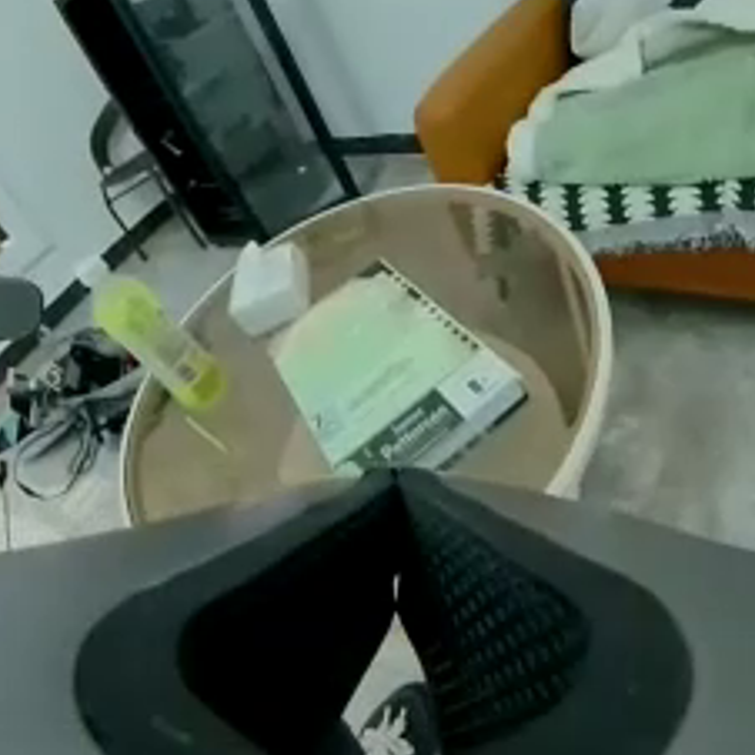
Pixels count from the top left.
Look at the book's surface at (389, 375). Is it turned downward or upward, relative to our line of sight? up
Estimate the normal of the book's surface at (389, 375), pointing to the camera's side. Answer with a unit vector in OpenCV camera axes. (-0.40, -0.56, -0.72)
